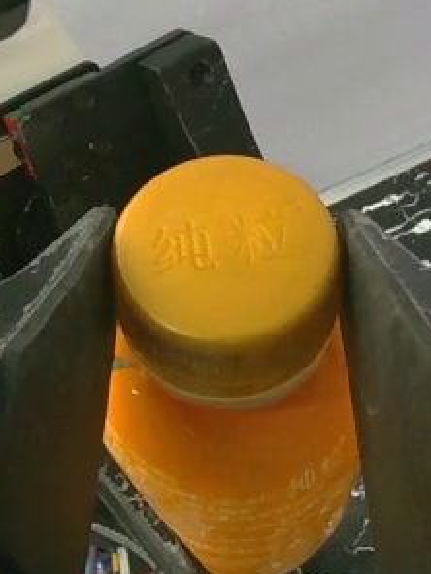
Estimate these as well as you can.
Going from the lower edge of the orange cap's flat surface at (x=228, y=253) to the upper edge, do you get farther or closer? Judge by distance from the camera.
farther

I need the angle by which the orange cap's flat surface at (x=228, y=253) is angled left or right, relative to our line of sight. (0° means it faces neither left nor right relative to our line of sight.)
1 degree right

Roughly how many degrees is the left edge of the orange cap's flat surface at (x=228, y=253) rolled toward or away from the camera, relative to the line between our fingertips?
2 degrees toward

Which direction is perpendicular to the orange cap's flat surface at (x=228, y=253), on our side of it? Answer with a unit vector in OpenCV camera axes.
x=0.00, y=-0.49, z=-0.87

